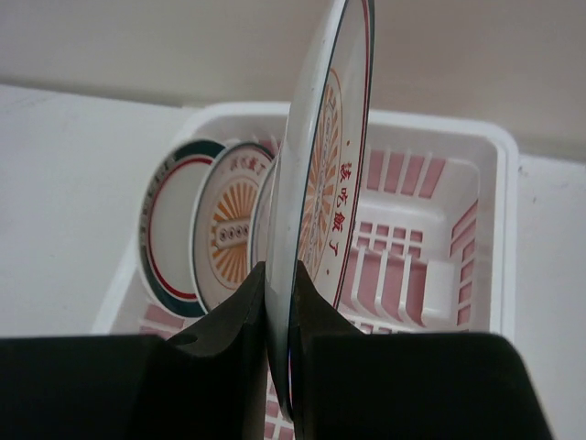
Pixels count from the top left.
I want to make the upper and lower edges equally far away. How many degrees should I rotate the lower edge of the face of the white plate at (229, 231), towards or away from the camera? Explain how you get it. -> Normal (right, down, forward): x=0.91, y=0.05, z=-0.41
Result: turn it 7° towards the camera
